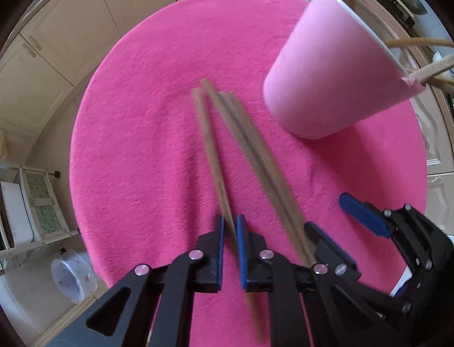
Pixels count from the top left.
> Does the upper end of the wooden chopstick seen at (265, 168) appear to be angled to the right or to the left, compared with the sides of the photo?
To the left
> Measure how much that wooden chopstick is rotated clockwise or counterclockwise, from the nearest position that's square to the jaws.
30 deg counterclockwise
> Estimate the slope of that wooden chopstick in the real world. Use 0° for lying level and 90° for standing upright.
0 deg
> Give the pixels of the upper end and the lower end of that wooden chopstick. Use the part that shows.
(209, 75) and (312, 265)
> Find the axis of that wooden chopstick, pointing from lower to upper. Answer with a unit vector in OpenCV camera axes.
(-0.48, -0.88, 0.03)
